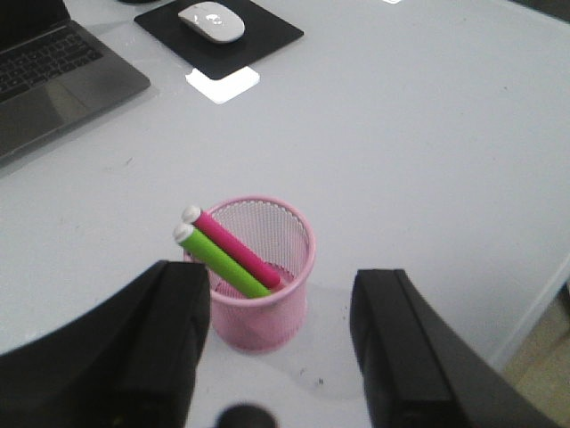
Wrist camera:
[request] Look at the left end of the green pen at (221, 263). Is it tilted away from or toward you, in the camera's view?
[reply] Toward
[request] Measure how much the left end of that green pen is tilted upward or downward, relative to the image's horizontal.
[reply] Up by 39°
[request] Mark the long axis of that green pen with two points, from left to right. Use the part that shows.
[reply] (176, 228) and (266, 299)
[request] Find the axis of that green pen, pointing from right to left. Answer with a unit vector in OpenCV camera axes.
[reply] [-0.60, -0.60, -0.53]
